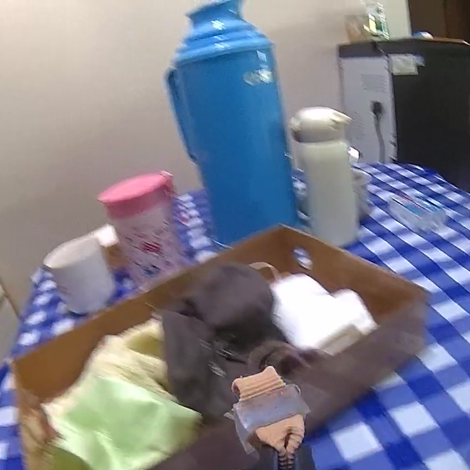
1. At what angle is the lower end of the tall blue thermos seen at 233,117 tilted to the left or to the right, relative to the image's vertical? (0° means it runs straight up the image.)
15 degrees to the right.
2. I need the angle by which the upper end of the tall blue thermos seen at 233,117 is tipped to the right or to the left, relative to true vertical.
4 degrees to the left.
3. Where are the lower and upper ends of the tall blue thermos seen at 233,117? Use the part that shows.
263,235 and 202,2
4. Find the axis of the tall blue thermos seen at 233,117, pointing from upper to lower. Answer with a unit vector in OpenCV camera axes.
(0.27, 0.91, 0.33)
